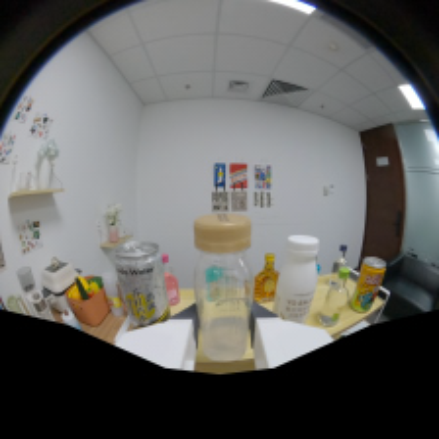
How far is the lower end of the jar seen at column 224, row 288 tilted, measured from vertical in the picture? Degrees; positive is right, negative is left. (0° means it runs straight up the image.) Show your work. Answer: Ends: lower column 226, row 360; upper column 221, row 215
Result: 2
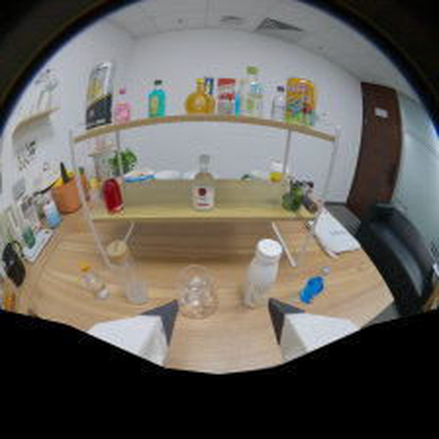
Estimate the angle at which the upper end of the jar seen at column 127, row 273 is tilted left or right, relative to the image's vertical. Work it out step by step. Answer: Ends: upper column 114, row 242; lower column 143, row 303
Result: Left by 25 degrees.
